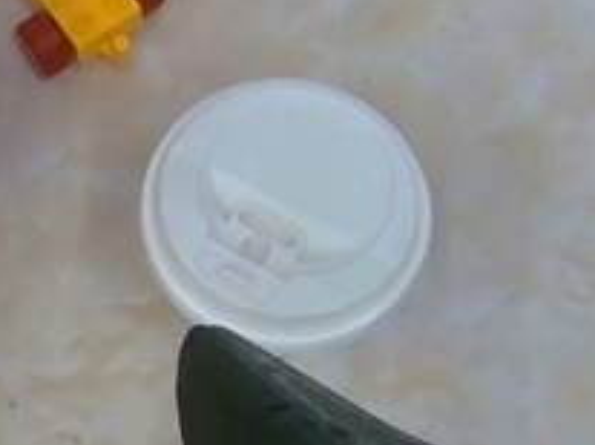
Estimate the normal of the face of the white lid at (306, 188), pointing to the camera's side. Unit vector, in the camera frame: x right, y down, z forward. (0.08, -0.28, -0.95)
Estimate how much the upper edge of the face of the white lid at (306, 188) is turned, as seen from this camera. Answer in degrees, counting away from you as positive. 18
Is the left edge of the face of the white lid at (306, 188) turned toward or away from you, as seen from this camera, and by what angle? 5° toward me.
